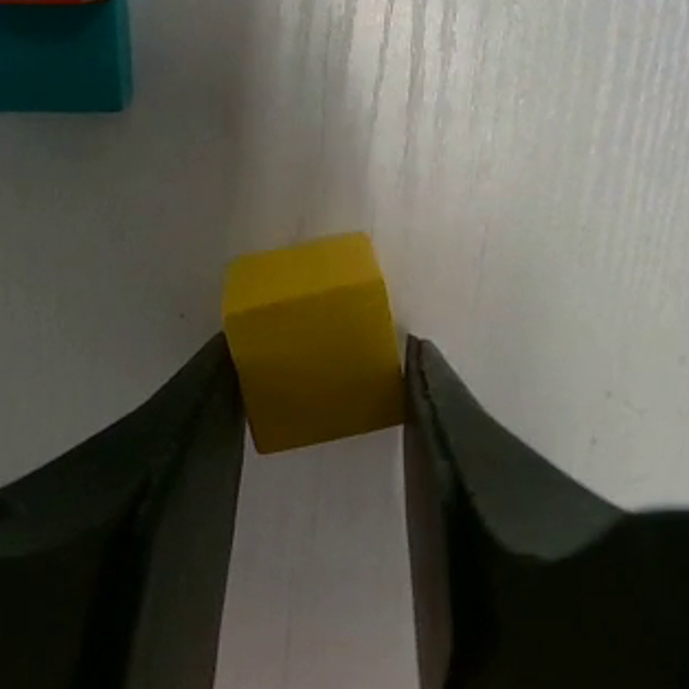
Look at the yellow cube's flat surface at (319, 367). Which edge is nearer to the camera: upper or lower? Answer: The upper edge.
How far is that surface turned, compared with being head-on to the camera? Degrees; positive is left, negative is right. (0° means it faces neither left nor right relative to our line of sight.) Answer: -3
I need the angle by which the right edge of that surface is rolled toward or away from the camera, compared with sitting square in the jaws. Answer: 6 degrees away from the camera.
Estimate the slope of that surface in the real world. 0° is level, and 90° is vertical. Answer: 3 degrees.
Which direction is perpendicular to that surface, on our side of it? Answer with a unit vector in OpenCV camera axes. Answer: [0.08, 0.42, -0.90]
